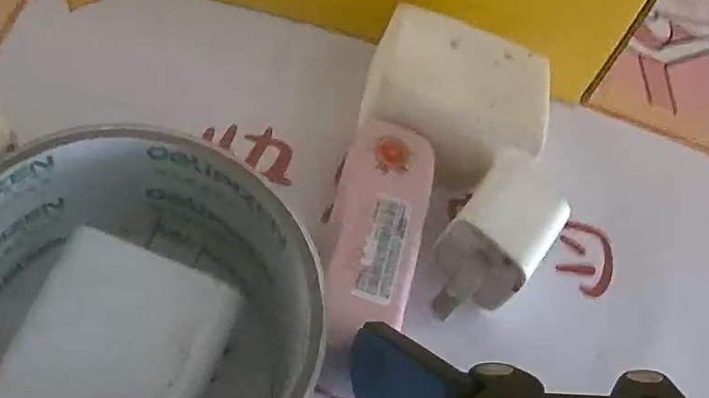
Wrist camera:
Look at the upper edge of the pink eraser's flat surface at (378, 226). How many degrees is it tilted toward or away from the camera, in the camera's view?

32 degrees away from the camera

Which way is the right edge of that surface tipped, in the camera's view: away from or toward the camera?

away from the camera

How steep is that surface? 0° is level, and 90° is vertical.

3 degrees

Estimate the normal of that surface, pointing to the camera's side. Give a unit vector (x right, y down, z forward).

[0.22, -0.54, -0.81]

